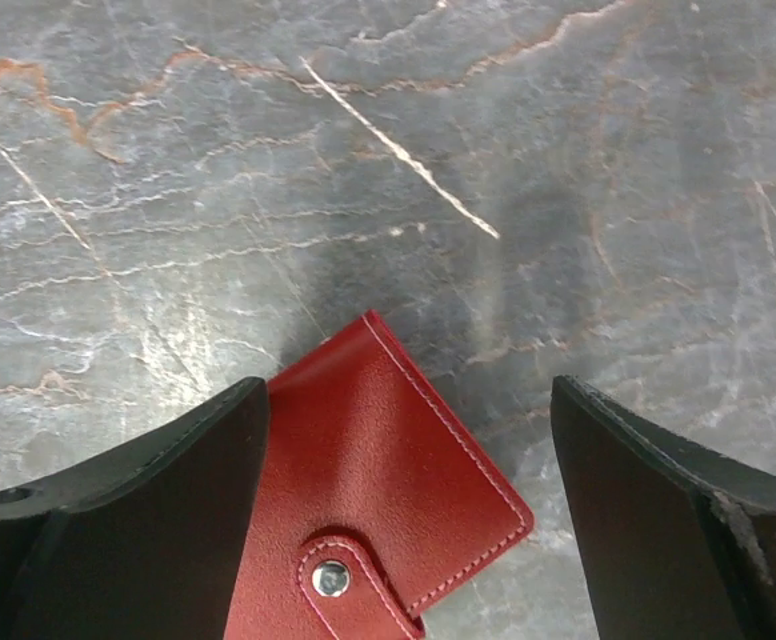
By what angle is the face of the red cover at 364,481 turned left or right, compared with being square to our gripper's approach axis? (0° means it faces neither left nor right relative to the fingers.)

Right by 4°.

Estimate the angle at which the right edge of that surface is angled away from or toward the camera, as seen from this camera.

Toward the camera by 3°.

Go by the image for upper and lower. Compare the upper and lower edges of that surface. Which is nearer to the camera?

The upper edge.

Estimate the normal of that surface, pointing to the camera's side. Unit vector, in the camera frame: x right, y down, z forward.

(0.00, 0.13, -0.99)

